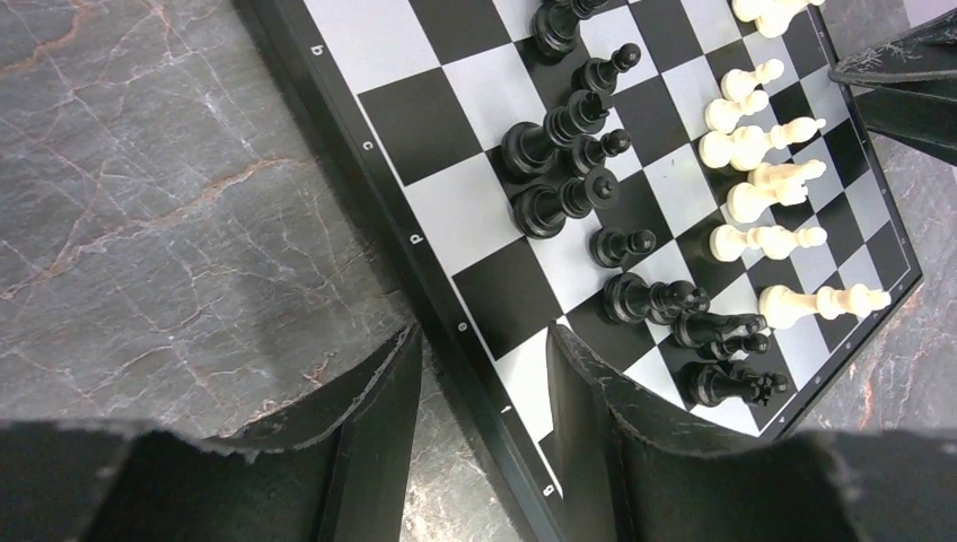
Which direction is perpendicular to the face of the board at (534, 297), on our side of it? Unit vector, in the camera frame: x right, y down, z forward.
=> x=0.41, y=-0.10, z=-0.91
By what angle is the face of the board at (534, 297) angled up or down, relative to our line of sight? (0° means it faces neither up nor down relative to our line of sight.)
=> 3° up
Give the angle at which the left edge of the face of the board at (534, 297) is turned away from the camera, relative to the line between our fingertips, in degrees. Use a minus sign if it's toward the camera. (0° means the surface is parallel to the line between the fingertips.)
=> -25
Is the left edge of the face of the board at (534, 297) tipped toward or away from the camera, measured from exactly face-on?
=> toward the camera
